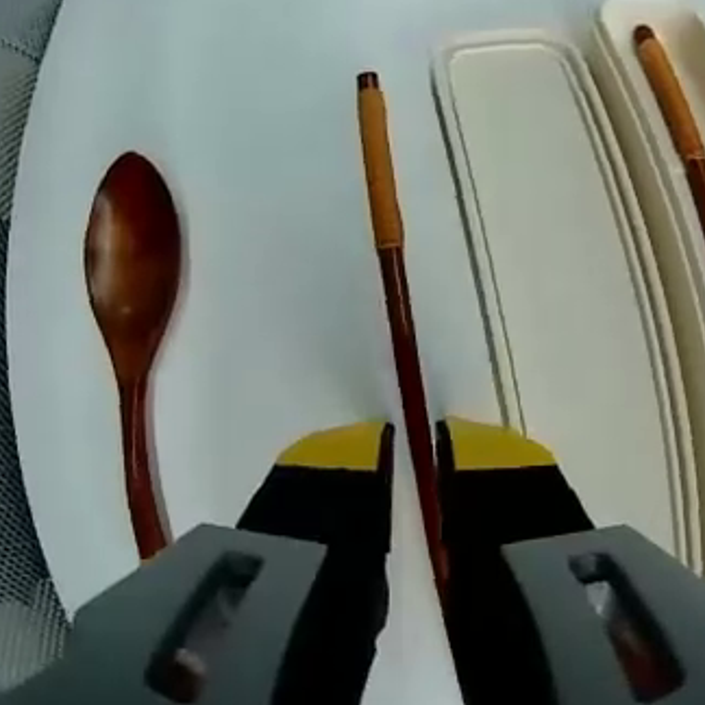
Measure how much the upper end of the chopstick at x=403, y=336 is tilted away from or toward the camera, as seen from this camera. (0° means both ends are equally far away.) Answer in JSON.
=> {"direction": "away", "degrees": 6}
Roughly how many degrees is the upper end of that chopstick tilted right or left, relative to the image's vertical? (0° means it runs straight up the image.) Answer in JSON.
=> {"direction": "left", "degrees": 9}
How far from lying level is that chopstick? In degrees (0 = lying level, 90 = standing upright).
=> 1 deg
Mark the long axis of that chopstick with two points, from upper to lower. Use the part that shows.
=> x=365, y=72 and x=444, y=594
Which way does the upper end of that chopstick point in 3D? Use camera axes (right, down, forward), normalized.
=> x=-0.13, y=-0.99, z=0.05
